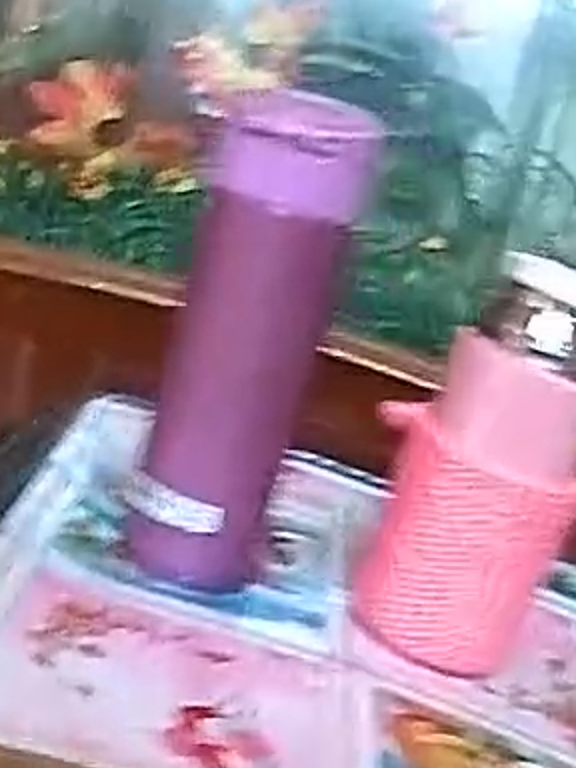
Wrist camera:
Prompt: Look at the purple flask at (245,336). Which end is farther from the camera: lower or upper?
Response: Lower

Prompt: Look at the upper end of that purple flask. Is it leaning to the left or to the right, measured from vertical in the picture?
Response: Right

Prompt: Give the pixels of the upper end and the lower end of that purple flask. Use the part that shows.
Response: (305,93) and (180,584)

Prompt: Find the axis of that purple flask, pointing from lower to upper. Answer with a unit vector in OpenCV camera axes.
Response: (0.28, -0.94, -0.19)

